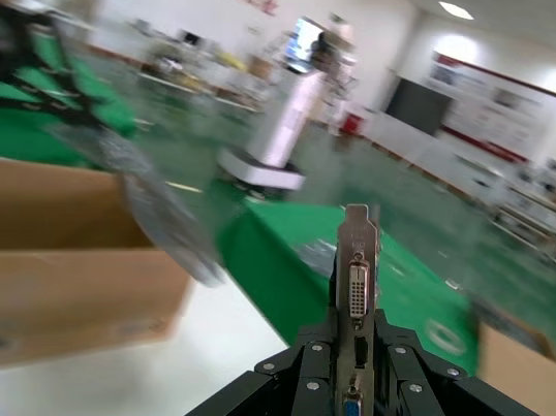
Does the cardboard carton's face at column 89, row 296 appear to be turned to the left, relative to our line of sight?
no
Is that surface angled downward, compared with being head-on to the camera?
yes
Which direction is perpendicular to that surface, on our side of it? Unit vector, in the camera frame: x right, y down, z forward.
(0.54, 0.52, -0.66)
